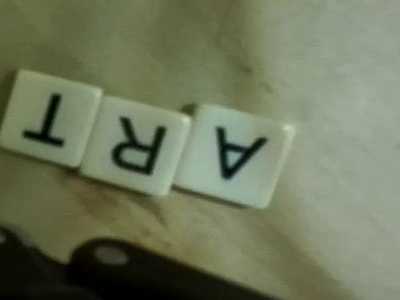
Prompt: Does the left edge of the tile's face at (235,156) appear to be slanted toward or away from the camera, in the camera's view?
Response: Toward

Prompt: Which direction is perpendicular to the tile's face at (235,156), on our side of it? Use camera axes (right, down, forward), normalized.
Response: x=0.24, y=0.11, z=-0.97

